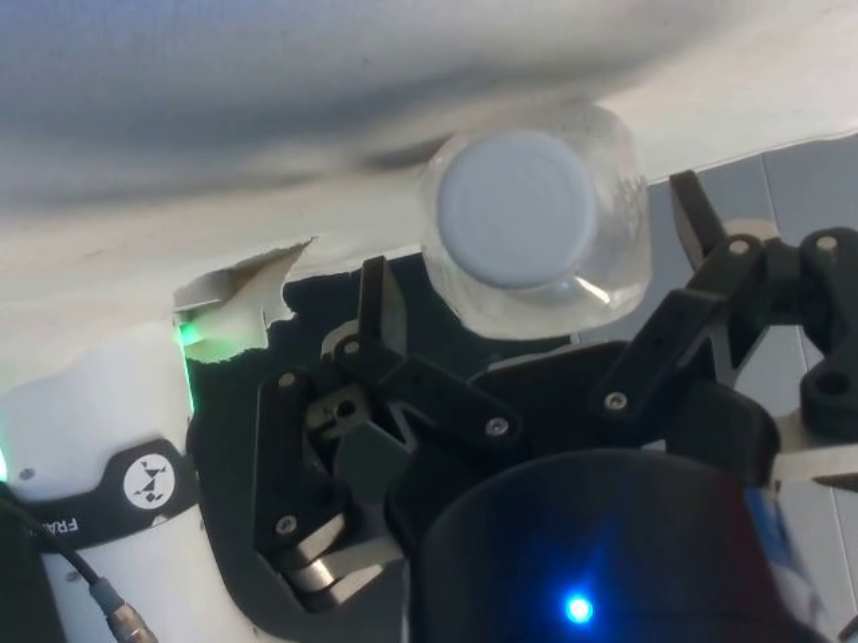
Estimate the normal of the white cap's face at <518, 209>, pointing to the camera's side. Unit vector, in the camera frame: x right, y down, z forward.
[-0.11, 0.02, -0.99]
